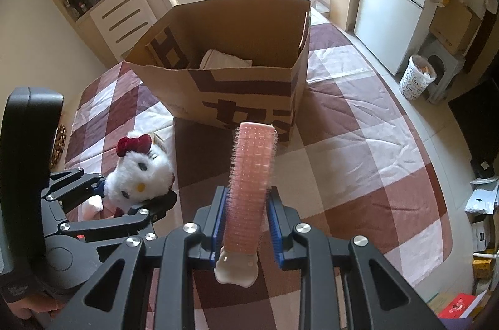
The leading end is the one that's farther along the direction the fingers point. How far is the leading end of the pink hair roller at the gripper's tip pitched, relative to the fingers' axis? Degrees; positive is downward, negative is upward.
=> -69
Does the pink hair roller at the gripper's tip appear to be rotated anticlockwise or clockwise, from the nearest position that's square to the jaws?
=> clockwise
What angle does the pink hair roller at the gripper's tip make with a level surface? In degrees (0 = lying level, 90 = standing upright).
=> 16°
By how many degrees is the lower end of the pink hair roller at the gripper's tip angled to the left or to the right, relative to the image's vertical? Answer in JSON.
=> {"direction": "left", "degrees": 9}
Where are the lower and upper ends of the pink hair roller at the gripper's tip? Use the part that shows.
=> x=232, y=285 and x=259, y=123
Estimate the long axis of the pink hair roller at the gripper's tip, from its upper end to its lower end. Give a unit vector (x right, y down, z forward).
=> (-0.15, 0.99, 0.02)
